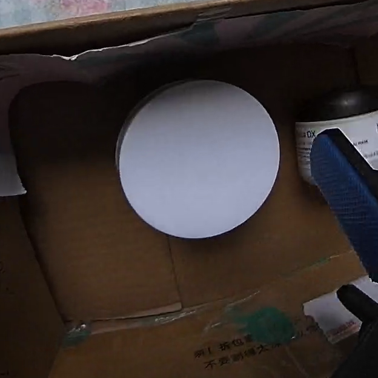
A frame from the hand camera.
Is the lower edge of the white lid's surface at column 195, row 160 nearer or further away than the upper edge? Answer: further away
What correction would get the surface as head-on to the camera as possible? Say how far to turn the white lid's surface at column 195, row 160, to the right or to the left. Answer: turn it 14 degrees to the left
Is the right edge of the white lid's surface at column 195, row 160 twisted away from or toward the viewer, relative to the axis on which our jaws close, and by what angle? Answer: 7 degrees away from the viewer
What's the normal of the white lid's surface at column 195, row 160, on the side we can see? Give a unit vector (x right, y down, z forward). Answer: x=0.21, y=0.29, z=-0.93
